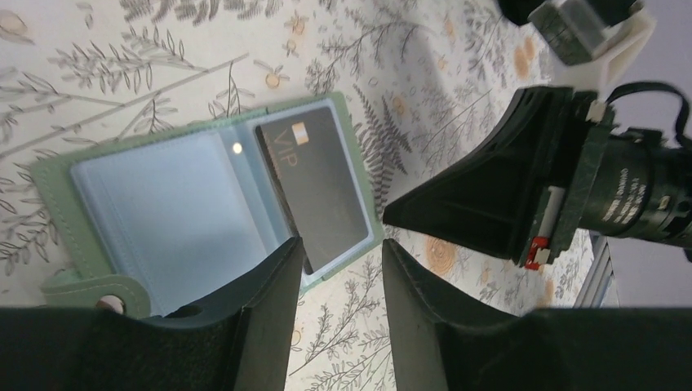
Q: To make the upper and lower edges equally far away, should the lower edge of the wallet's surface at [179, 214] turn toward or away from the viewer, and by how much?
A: turn it away from the viewer by 4°
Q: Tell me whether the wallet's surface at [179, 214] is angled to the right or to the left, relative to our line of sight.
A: to the right
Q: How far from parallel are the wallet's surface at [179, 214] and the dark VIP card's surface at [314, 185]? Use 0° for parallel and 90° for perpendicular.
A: 8°
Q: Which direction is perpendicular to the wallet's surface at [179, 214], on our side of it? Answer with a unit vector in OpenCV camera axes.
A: (0.58, -0.12, -0.81)
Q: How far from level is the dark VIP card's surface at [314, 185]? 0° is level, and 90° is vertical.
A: 2°
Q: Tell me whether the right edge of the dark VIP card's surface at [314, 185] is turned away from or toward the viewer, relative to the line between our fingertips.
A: away from the viewer
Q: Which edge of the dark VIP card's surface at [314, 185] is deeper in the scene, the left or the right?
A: the right edge
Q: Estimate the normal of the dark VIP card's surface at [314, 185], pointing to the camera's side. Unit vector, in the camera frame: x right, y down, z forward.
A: (0.68, -0.06, -0.73)
